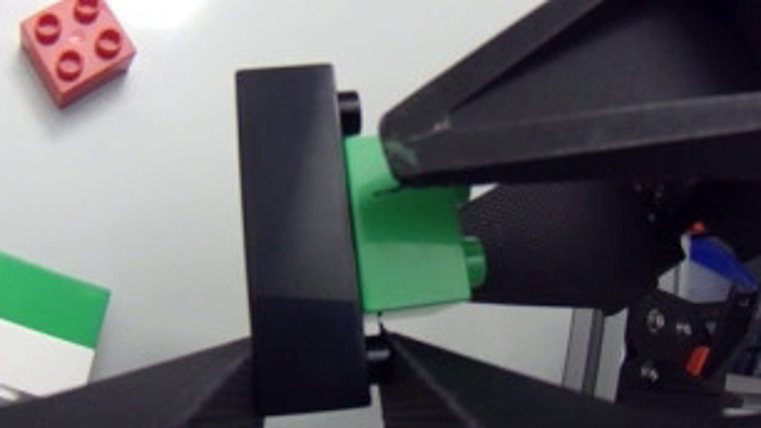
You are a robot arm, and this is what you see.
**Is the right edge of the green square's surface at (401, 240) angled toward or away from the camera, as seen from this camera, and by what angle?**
Away by 7 degrees

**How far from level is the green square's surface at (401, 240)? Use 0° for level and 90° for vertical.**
29 degrees

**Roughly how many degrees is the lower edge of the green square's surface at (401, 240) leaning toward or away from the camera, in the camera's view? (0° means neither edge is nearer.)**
Toward by 8 degrees

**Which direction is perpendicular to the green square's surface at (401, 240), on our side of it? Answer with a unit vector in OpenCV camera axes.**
[0.09, -0.19, -0.98]

